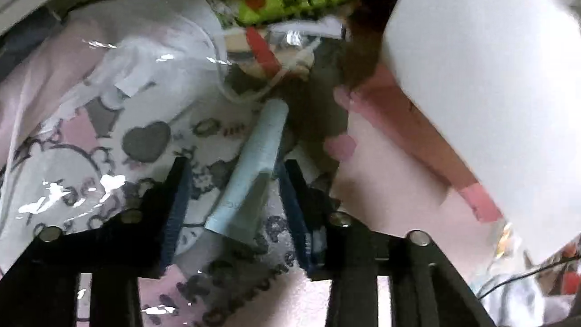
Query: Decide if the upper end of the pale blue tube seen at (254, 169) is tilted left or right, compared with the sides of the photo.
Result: right
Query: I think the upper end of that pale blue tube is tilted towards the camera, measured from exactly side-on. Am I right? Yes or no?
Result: no
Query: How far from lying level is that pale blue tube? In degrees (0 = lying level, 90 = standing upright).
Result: 2 deg
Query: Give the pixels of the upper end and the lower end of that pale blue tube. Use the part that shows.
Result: (278, 99) and (229, 238)
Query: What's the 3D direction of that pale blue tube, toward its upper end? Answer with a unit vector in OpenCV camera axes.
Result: x=0.24, y=-0.88, z=0.41
